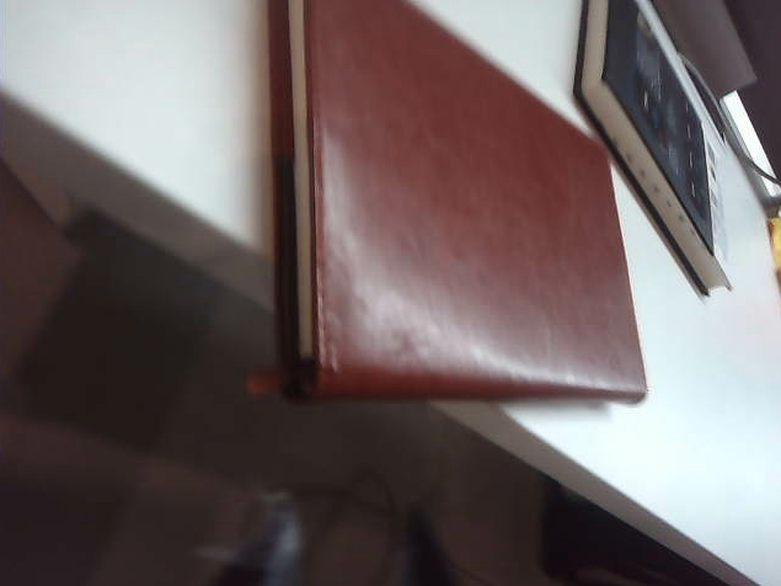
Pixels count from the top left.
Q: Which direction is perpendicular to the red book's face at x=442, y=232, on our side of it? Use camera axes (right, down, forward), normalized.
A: [0.70, -0.24, -0.67]
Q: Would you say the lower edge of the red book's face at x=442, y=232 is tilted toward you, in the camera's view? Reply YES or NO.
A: YES
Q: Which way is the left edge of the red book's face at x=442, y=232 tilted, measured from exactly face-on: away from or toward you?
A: Toward me.
